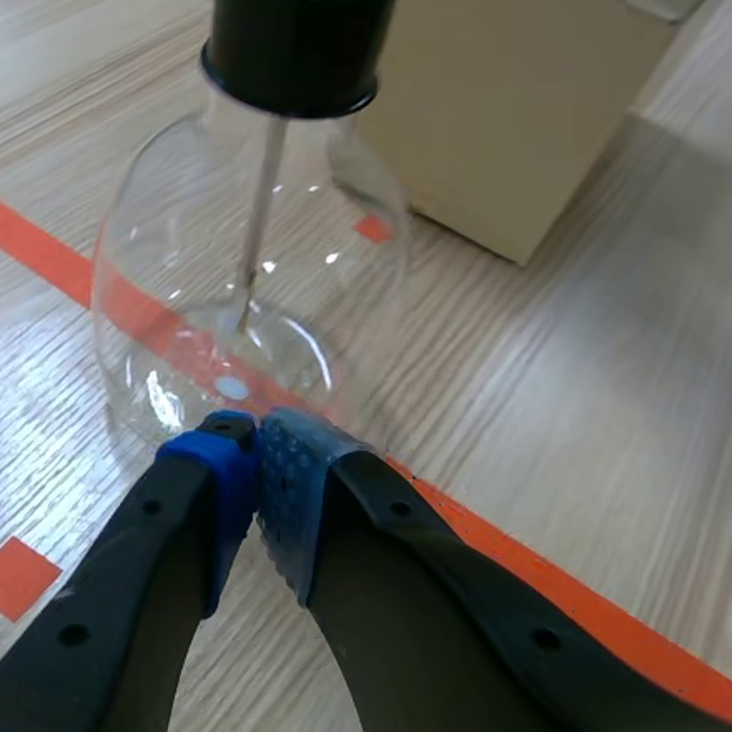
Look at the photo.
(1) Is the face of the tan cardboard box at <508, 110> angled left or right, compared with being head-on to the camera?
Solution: Left
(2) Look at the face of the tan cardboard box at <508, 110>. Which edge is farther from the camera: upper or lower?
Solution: Lower
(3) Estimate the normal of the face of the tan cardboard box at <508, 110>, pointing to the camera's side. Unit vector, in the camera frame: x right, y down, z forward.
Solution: [-0.48, 0.58, -0.66]
